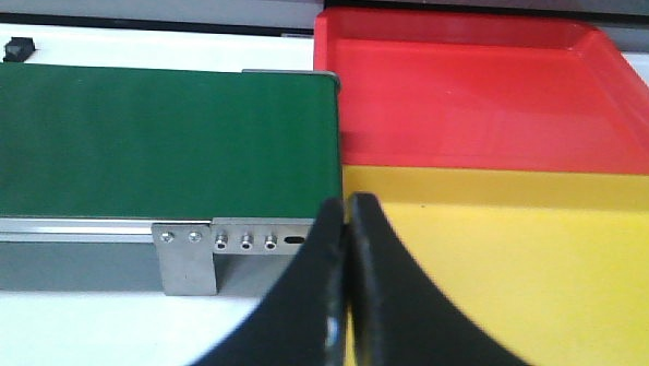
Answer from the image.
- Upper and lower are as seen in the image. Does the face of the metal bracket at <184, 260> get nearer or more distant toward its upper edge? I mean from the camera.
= nearer
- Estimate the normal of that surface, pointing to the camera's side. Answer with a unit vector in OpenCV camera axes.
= (0.00, 0.72, -0.70)
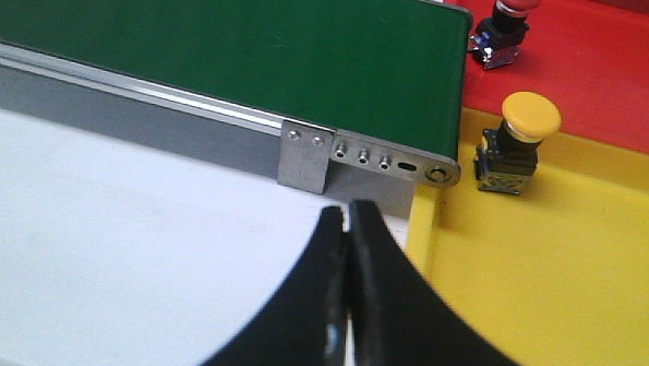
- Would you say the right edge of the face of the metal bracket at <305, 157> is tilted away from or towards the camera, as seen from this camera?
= towards
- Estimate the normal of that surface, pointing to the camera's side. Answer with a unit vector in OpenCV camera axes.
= (-0.23, 0.78, -0.58)
